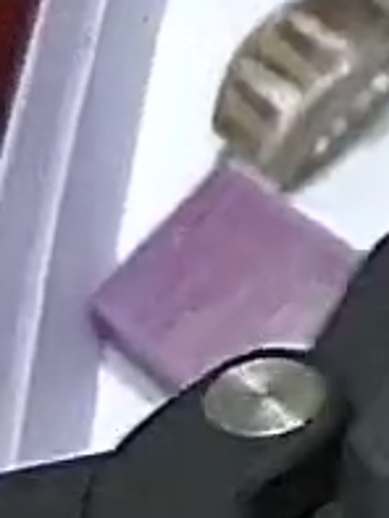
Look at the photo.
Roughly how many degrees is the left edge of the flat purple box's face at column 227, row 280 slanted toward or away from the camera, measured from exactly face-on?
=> away from the camera by 24°
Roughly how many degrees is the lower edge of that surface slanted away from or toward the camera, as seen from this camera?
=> toward the camera by 34°
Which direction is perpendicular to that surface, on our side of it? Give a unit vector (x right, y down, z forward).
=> x=-0.35, y=-0.54, z=-0.77
